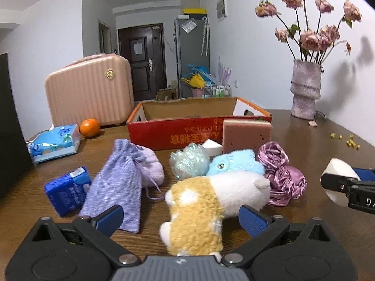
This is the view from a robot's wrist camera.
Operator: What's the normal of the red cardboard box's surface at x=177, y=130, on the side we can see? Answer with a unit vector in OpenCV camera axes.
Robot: (0.11, 0.44, -0.89)
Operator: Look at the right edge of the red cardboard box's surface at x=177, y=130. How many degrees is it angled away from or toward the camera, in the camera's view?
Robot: away by 4°
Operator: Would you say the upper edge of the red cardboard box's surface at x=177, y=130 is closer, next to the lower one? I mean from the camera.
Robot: yes
